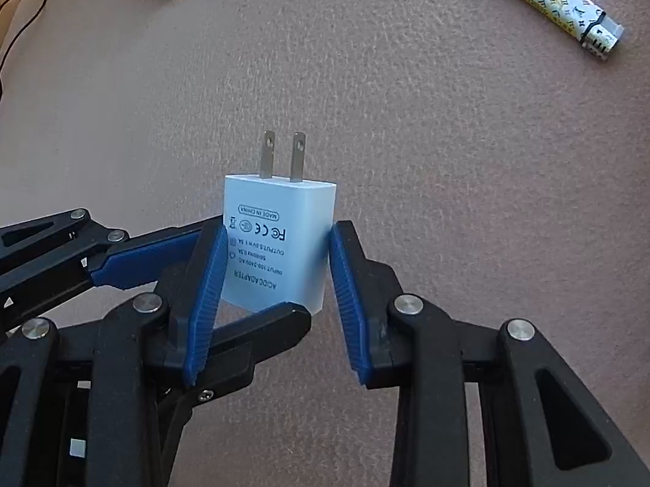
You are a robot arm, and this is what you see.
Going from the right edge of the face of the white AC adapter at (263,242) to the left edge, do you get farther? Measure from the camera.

yes

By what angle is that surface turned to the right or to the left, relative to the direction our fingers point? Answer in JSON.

{"direction": "left", "degrees": 31}

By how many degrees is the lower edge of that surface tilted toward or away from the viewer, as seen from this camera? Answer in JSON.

{"direction": "away", "degrees": 12}

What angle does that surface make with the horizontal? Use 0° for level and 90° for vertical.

13°

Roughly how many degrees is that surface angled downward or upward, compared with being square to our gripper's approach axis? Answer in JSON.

{"direction": "up", "degrees": 19}

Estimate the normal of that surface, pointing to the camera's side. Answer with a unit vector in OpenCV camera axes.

x=-0.38, y=0.19, z=-0.90

